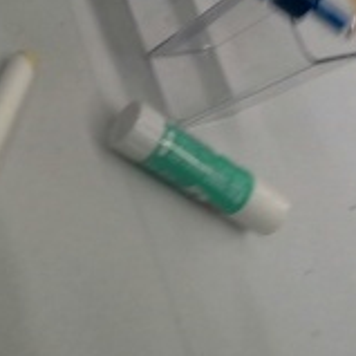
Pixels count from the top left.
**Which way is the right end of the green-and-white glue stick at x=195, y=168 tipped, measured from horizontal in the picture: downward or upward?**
down

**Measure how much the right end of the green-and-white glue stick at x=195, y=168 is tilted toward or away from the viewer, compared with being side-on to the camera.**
31° away

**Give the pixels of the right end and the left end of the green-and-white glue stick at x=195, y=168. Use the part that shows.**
x=281, y=221 and x=115, y=119

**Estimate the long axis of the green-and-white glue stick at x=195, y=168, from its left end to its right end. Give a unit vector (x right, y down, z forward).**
x=0.75, y=0.44, z=0.49

